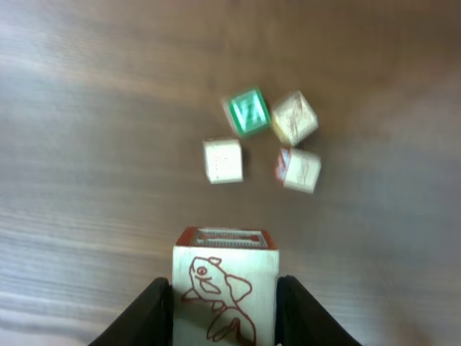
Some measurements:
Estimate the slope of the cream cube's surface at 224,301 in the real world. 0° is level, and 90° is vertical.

12 degrees

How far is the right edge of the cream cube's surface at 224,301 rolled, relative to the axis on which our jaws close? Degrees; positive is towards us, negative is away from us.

2

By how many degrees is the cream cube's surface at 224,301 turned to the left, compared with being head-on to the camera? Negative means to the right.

2

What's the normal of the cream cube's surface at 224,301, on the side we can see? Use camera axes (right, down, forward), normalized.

x=-0.01, y=0.04, z=-1.00

